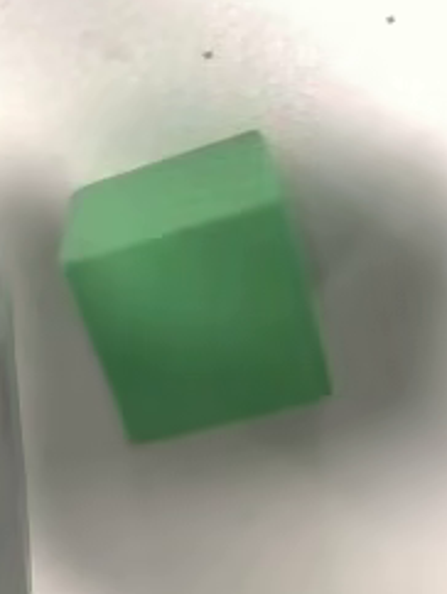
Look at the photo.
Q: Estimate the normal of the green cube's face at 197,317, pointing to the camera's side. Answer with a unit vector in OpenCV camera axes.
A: x=0.08, y=0.43, z=-0.90
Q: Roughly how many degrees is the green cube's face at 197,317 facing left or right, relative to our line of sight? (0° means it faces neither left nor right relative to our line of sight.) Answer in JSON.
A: {"direction": "right", "degrees": 4}
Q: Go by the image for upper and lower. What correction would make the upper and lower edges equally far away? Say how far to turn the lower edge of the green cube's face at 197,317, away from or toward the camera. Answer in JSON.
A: {"turn": "toward", "degrees": 27}
